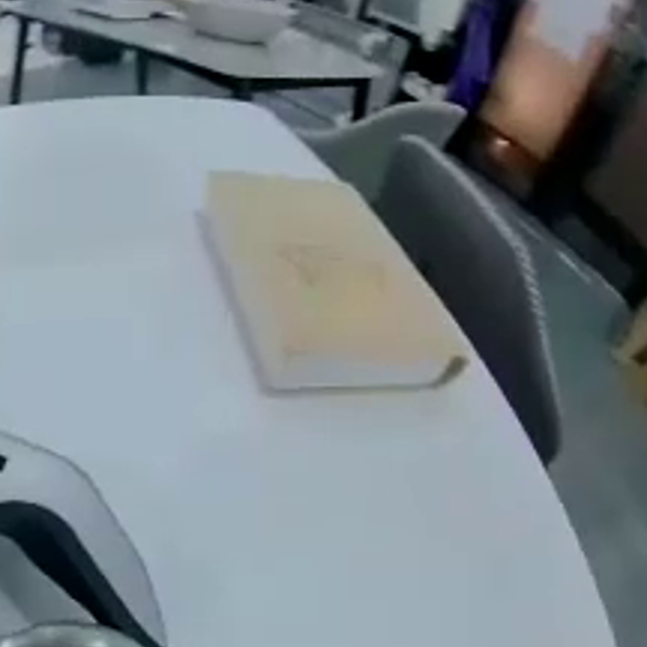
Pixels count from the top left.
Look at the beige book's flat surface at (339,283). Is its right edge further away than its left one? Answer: Yes.
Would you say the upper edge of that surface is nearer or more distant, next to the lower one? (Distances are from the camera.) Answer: More distant.
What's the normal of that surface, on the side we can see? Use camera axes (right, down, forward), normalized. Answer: [0.38, -0.68, -0.62]
